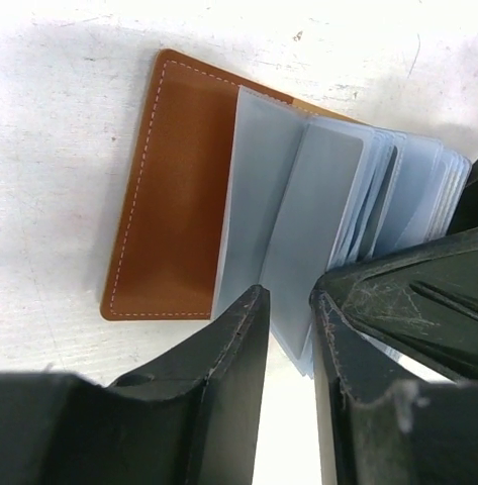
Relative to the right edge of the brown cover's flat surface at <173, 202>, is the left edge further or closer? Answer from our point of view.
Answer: closer
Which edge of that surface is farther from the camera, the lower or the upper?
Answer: lower
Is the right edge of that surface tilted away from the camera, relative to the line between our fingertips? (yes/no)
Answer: yes
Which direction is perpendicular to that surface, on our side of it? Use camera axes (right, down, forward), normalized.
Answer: [0.39, 0.35, -0.85]
